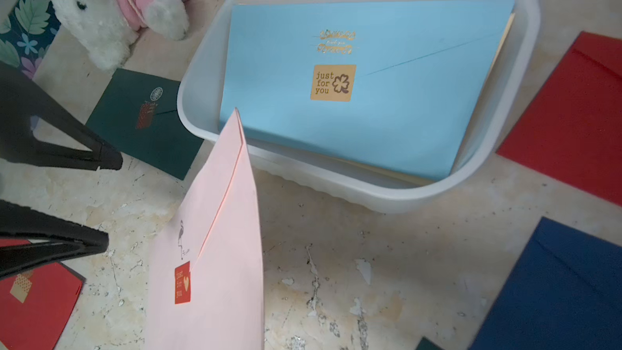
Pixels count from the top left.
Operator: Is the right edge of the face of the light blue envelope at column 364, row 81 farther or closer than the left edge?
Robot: closer
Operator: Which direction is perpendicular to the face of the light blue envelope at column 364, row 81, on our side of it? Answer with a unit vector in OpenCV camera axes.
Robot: (-0.30, 0.01, -0.96)
